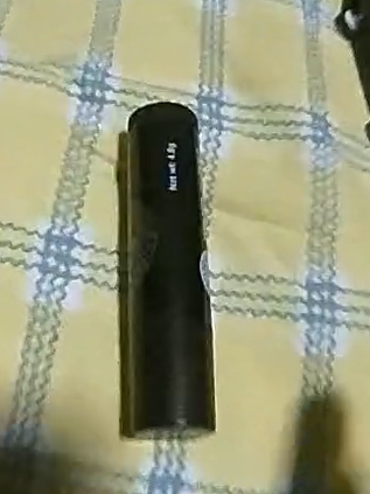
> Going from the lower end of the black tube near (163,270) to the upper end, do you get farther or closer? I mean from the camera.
farther
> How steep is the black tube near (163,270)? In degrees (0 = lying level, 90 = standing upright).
3°
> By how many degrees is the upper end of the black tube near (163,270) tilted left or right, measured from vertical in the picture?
left by 2°
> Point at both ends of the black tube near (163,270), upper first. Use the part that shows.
(155,102) and (169,438)
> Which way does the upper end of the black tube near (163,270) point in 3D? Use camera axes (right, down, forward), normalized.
[-0.05, -0.93, 0.38]
